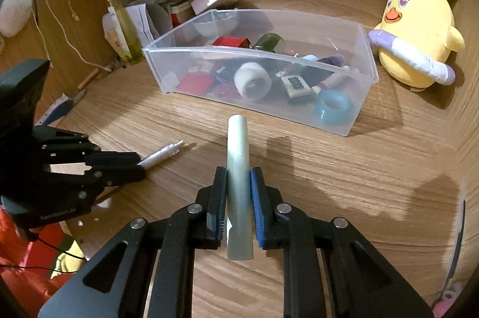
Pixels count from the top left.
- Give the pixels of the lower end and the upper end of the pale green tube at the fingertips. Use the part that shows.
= (241, 260) and (235, 114)
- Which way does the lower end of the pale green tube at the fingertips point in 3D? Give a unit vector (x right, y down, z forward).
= x=0.04, y=0.89, z=-0.45
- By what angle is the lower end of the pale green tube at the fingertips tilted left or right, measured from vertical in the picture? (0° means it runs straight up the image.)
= 2° right
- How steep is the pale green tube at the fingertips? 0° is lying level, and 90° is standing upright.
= 5°
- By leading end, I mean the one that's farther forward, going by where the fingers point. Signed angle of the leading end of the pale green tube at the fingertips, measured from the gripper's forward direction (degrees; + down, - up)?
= -38
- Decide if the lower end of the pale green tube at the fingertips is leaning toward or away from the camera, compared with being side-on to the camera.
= toward the camera
